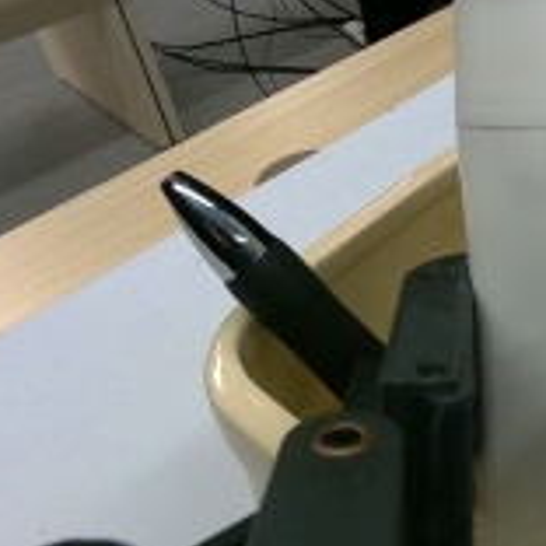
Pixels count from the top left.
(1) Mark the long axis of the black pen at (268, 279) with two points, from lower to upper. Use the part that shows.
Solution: (364, 377) and (167, 175)
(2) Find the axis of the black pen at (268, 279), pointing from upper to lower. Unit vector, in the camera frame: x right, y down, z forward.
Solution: (0.67, 0.71, 0.22)
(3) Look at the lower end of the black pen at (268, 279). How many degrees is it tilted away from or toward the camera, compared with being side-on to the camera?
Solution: 13 degrees away
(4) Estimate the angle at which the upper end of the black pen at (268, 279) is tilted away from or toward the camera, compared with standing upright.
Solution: 25 degrees away
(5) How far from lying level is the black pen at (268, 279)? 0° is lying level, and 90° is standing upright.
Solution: 56 degrees
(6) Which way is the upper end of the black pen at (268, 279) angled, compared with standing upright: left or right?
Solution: left
